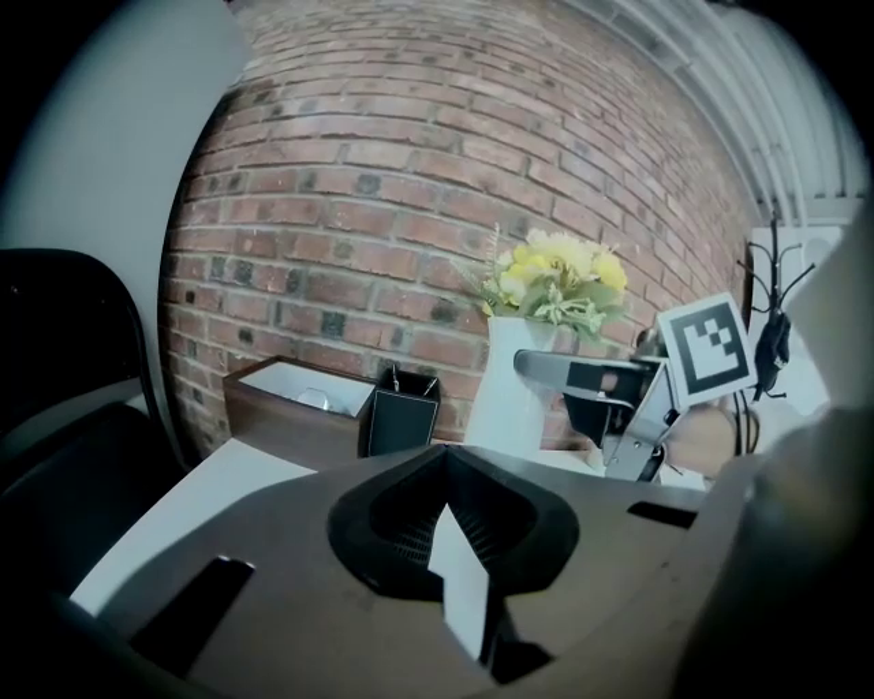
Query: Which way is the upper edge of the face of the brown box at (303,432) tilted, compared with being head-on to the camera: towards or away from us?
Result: Towards us.
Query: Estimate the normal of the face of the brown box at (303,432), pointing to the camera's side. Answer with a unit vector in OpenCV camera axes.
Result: [0.05, 0.20, -0.98]
